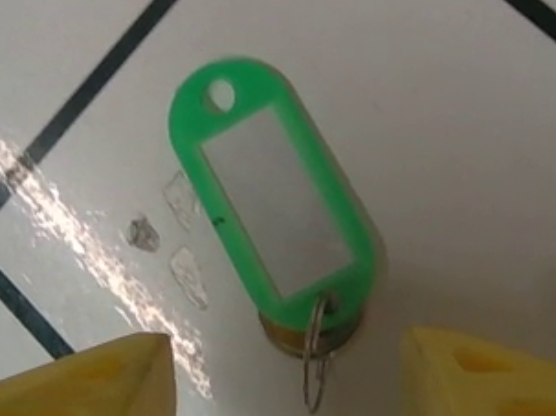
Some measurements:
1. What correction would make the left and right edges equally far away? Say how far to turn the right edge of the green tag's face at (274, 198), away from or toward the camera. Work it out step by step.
Normal (right, down, forward): x=-0.19, y=0.07, z=-0.98
Result: Turn it away from the camera by 11°
